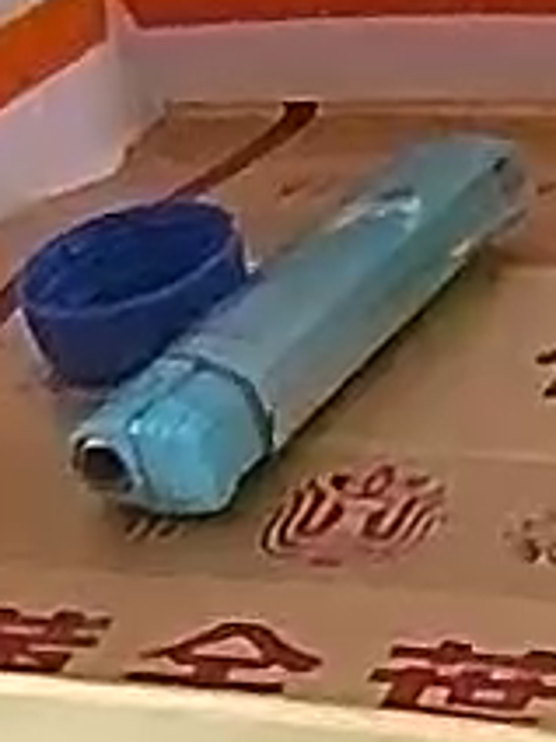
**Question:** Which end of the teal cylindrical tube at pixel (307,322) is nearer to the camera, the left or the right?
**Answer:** Left

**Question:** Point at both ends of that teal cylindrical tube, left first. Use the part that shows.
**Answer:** (113,509) and (508,144)

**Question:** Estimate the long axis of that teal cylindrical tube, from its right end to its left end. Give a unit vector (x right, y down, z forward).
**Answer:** x=-0.52, y=0.52, z=-0.68

